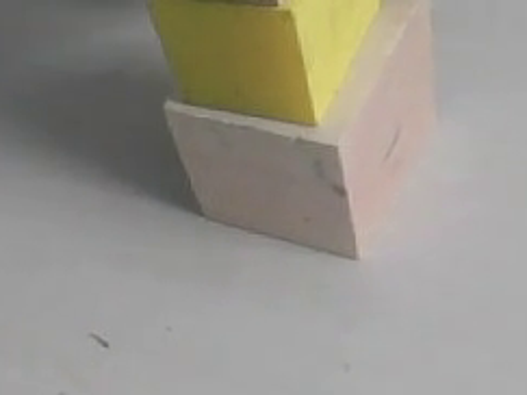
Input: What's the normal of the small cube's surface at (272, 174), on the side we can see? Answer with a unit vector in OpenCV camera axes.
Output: [-0.44, 0.77, -0.47]
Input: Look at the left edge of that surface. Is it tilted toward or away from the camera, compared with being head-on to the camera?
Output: Away from the camera
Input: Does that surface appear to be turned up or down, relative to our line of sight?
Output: Down
